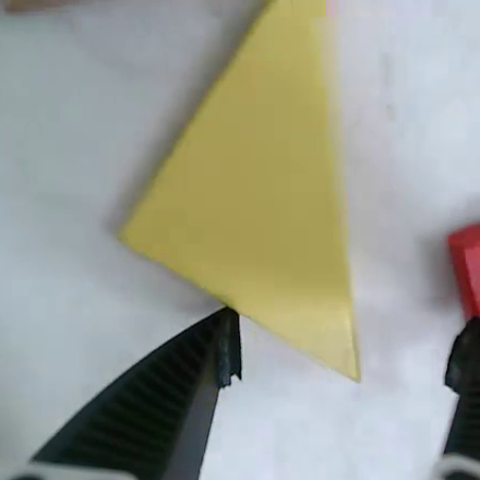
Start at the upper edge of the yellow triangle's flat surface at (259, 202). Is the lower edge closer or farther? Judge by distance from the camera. Farther
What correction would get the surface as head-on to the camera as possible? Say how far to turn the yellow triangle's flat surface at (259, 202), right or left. 0 degrees
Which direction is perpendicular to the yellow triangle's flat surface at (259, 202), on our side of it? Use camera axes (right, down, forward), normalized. x=-0.03, y=0.35, z=-0.94
